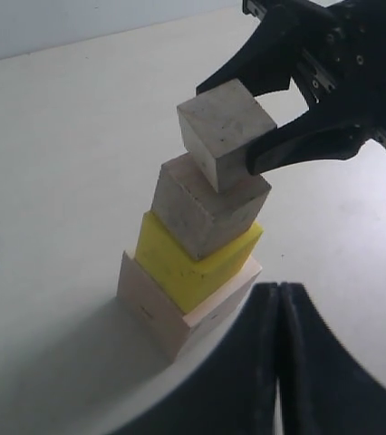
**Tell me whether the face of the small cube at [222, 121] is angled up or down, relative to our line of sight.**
up

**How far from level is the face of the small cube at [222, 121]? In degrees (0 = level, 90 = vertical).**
20°

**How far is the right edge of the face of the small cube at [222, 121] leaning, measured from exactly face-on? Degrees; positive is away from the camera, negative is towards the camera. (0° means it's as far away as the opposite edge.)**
0

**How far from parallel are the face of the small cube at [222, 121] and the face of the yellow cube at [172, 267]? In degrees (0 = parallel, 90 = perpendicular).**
67°

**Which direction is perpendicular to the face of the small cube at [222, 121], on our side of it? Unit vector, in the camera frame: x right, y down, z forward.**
x=-0.06, y=-0.34, z=-0.94

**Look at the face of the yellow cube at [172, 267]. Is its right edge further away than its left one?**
no

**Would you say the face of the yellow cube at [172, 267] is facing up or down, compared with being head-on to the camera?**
down

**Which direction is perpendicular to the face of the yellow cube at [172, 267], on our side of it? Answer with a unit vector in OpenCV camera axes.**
x=-0.73, y=0.44, z=-0.52

